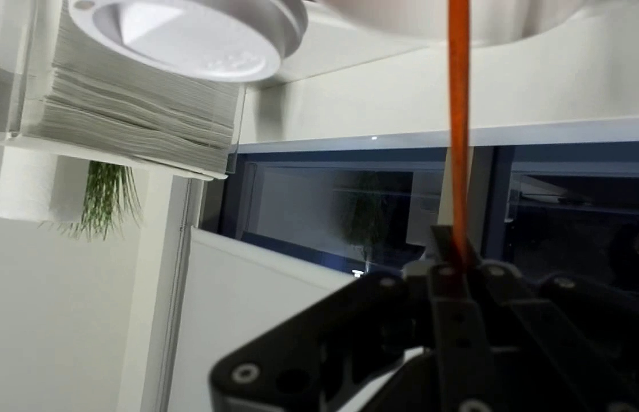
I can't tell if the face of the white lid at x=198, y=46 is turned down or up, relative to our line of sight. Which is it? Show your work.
Normal (right, down, forward): x=-0.10, y=0.99, z=-0.04
Result: Down
